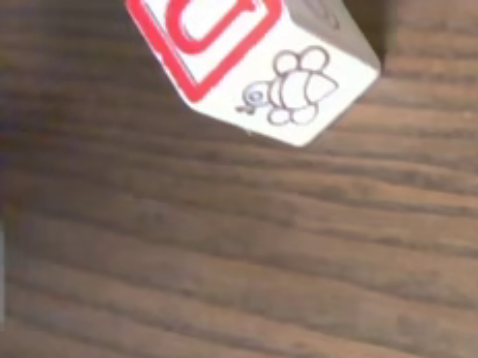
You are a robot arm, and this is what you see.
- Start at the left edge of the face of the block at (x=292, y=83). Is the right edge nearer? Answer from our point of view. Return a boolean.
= false
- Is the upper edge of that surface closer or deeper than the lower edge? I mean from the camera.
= closer
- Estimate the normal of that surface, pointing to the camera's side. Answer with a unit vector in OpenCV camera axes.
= (0.35, 0.76, -0.55)
